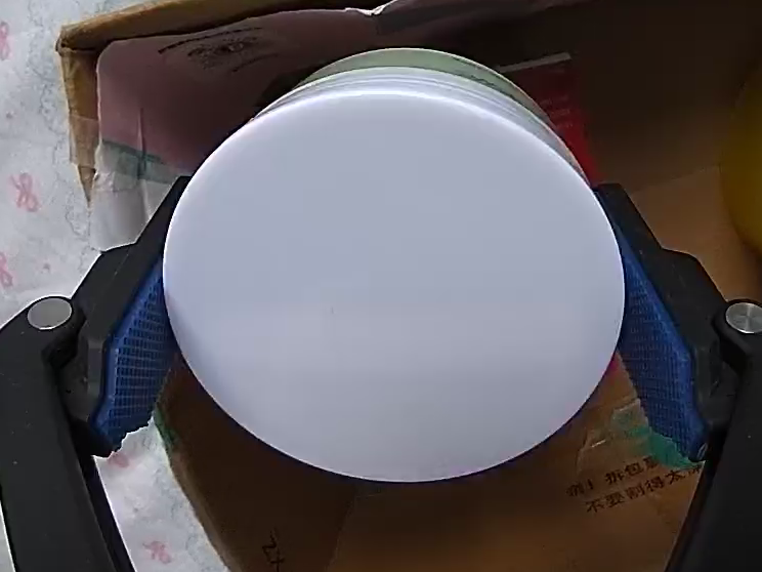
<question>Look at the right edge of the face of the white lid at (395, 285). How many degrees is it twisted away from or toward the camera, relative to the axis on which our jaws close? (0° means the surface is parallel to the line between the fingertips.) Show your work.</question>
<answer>Normal (right, down, forward): x=-0.11, y=0.42, z=-0.90
Line between the fingertips: x=1.00, y=0.01, z=-0.02
Result: Toward the camera by 5 degrees.</answer>
